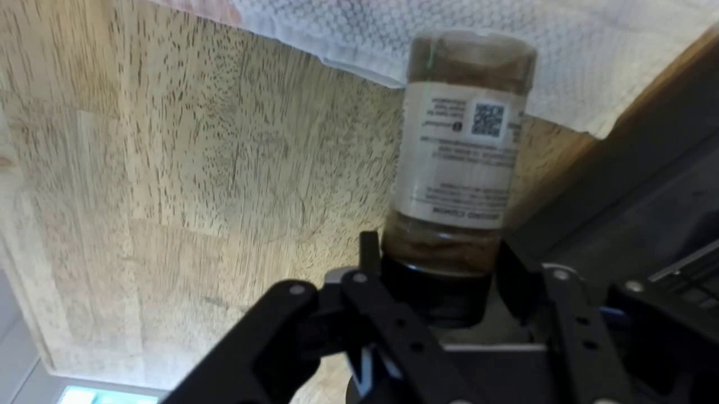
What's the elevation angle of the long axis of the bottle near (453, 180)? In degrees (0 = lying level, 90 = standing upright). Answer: 33 deg
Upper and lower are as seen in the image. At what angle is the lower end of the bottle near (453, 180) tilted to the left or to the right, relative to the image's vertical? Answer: left by 10 deg
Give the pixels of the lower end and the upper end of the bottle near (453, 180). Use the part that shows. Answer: (429, 319) and (479, 31)
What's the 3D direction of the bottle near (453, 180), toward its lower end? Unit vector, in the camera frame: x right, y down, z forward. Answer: [-0.14, 0.98, 0.14]
